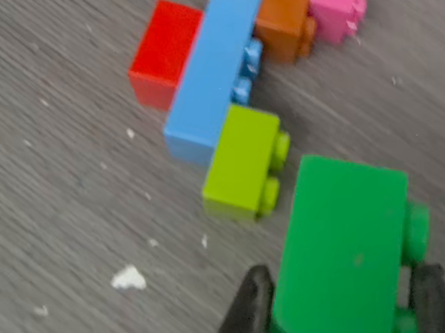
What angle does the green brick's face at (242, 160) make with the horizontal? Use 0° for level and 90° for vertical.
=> 1°
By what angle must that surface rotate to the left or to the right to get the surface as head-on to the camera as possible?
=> 0°
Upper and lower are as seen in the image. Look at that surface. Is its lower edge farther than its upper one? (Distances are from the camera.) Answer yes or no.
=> no
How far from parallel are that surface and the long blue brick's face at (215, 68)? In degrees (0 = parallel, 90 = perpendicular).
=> 2°
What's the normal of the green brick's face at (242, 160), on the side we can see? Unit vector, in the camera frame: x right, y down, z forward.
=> x=-0.04, y=-0.21, z=-0.98
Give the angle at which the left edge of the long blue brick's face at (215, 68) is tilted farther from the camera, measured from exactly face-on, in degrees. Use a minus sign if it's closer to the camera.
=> 5
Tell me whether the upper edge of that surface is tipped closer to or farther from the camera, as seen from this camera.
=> farther
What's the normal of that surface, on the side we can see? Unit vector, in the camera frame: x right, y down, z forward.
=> x=-0.08, y=-0.21, z=-0.98
